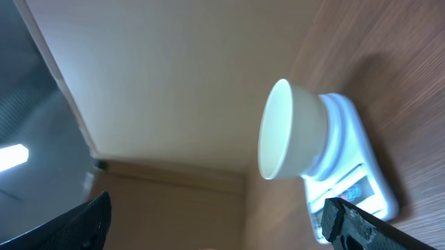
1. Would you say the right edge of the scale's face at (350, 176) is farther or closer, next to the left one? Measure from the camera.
Closer
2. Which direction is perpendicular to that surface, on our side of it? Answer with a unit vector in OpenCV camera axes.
(-0.99, -0.09, -0.11)
